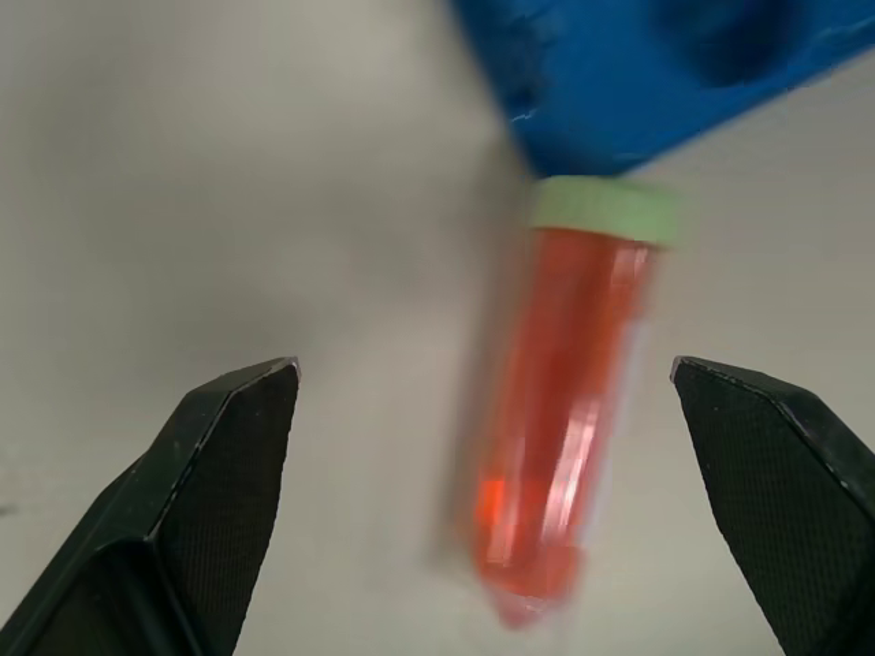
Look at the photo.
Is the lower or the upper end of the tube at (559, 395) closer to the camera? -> The upper end
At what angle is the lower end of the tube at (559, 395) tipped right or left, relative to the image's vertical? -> 15 deg left
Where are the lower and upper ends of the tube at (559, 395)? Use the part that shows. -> (498, 619) and (615, 178)
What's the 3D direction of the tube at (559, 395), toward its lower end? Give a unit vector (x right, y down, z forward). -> [-0.23, 0.97, 0.10]
